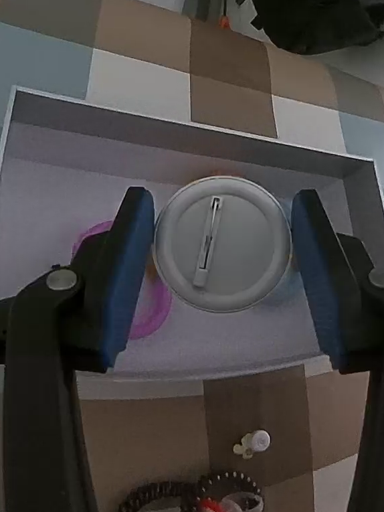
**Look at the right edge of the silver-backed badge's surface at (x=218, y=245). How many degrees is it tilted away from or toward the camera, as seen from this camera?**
0 degrees

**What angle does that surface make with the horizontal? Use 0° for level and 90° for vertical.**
31 degrees

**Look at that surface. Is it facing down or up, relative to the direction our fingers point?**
up

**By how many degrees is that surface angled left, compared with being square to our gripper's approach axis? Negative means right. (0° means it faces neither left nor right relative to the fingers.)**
1

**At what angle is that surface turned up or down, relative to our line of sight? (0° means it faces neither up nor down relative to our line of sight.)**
4 degrees up

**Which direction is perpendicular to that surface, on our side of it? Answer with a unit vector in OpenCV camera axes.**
x=-0.07, y=-0.04, z=-1.00

